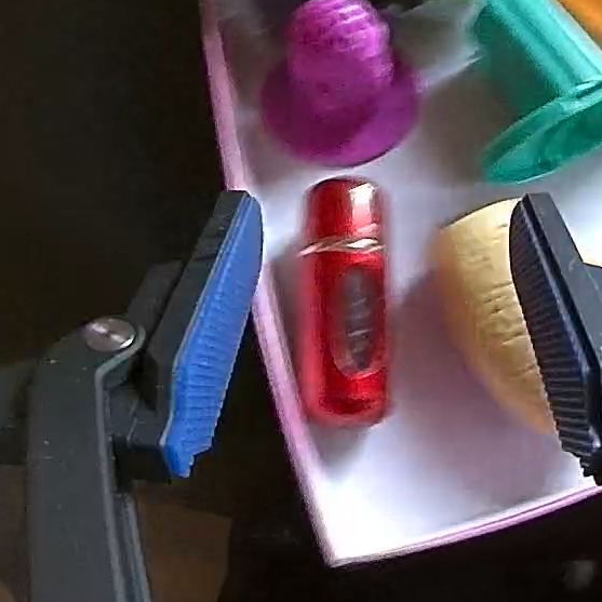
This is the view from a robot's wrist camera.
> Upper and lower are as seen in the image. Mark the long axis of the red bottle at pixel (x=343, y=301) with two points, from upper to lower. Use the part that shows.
(x=343, y=177) and (x=345, y=425)
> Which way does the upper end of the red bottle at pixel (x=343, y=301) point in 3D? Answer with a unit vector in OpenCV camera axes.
[0.03, -0.95, 0.30]
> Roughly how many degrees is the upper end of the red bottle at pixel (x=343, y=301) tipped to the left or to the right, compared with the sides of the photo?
0°
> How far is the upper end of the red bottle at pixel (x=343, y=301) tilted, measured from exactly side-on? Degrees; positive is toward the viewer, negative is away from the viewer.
-18
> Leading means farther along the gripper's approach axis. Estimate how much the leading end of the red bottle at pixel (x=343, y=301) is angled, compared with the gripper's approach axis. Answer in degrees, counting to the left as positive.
2
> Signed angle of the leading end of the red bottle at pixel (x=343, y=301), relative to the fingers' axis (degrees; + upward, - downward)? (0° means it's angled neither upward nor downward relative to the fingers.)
34
